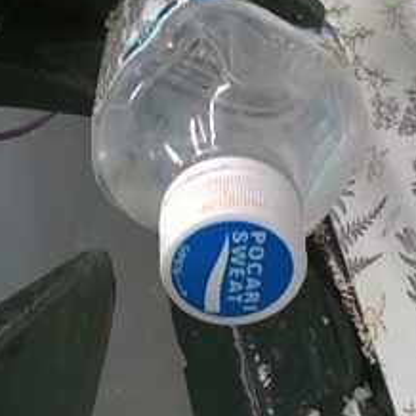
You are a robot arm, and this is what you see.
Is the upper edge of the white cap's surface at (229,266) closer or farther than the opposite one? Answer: closer
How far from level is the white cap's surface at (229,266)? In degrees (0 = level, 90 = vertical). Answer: 64°
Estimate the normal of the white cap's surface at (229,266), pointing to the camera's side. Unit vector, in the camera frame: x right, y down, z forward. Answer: x=-0.01, y=0.51, z=-0.86
